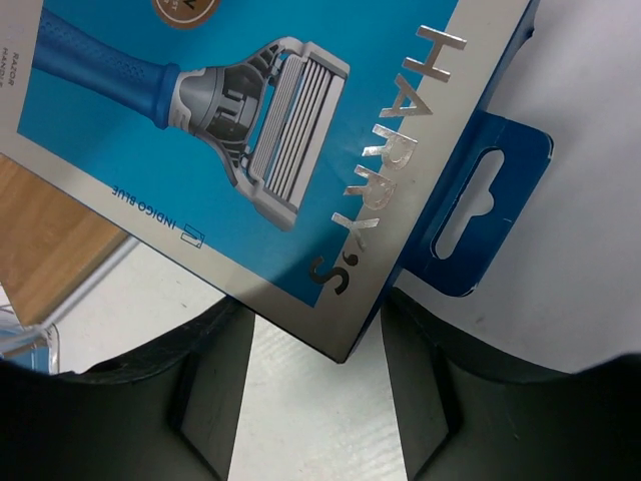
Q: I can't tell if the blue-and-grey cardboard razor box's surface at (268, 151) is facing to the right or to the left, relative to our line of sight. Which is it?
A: To the left.
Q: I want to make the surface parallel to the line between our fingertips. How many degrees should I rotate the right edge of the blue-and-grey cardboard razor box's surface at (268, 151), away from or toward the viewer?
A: Turn it 14 deg away from the viewer.
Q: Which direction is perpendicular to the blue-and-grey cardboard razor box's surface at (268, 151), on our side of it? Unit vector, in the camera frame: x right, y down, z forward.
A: [-0.23, 0.16, -0.96]
